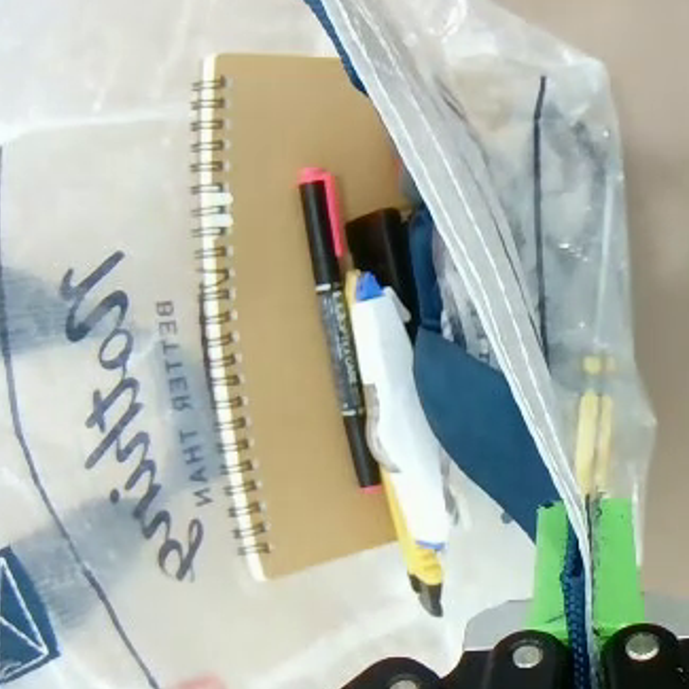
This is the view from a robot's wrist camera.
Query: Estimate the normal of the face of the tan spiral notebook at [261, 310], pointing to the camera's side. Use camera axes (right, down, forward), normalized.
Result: (0.34, 0.02, -0.94)
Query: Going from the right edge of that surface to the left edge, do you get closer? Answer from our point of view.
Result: Yes
